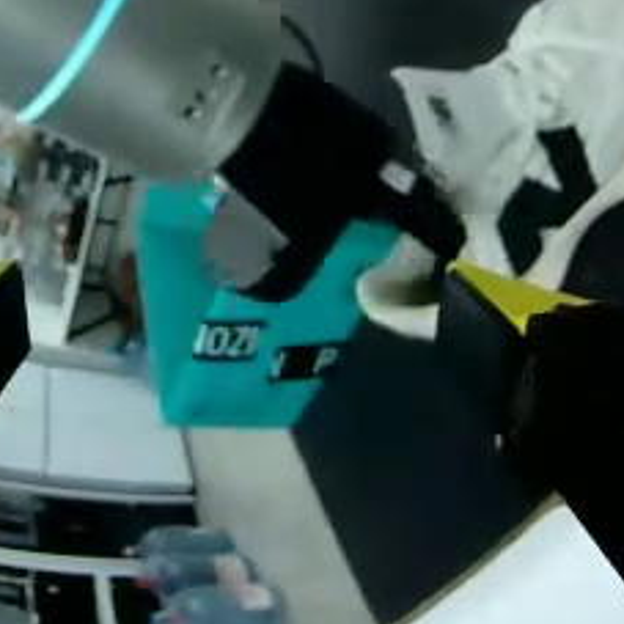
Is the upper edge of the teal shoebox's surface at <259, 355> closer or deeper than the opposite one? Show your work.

Normal (right, down, forward): [0.32, 0.68, -0.66]
Result: closer

